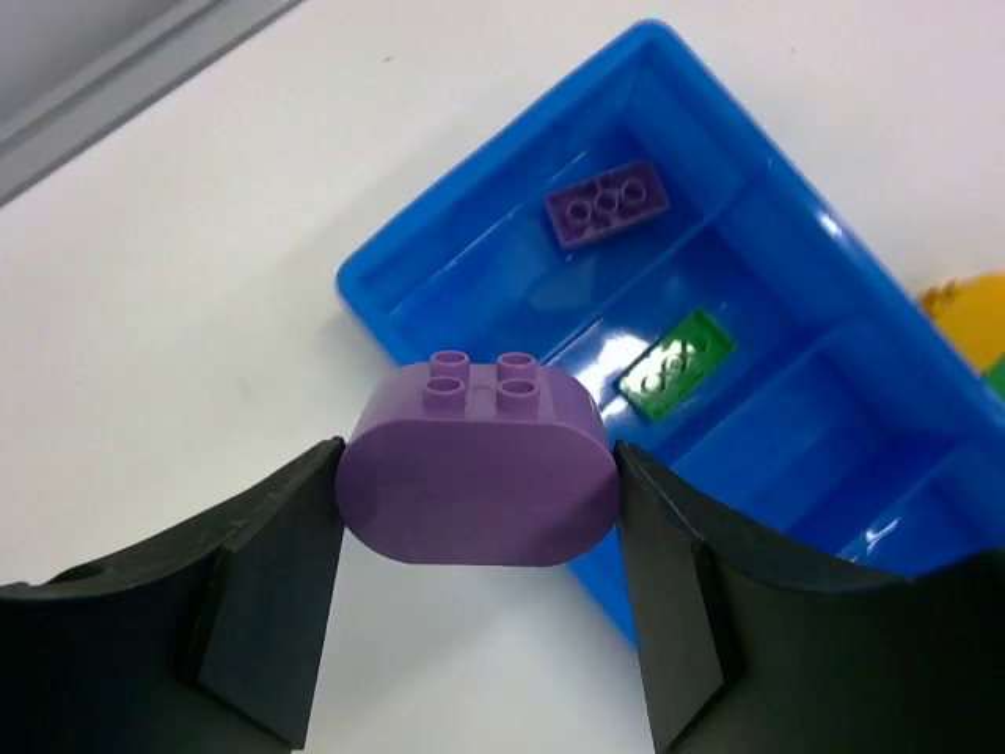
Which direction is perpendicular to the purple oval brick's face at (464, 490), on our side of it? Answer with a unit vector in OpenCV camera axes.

(0.01, 0.37, -0.93)

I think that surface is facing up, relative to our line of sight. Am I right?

No.

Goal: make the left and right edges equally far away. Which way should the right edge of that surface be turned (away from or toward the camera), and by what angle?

Turn it away from the camera by 3 degrees.

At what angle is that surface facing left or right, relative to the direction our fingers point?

Right by 1 degree.

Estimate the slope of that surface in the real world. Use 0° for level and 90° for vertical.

26 degrees.

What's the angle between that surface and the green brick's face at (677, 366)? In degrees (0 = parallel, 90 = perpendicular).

23 degrees.

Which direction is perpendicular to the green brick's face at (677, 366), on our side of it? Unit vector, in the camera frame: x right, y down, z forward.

(-0.05, -0.02, -1.00)

